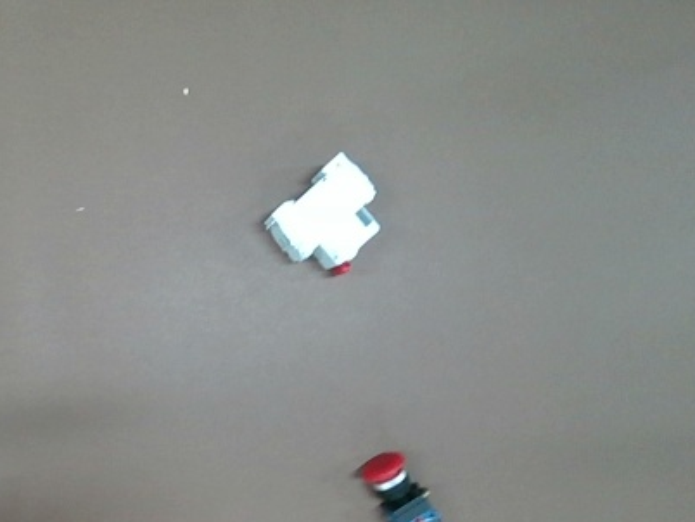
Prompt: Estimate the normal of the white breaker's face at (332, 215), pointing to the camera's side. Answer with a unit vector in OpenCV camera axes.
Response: [0.29, -0.11, -0.95]

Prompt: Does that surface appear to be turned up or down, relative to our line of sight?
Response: Up

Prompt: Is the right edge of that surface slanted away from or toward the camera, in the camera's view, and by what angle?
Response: Away from the camera by 16 degrees

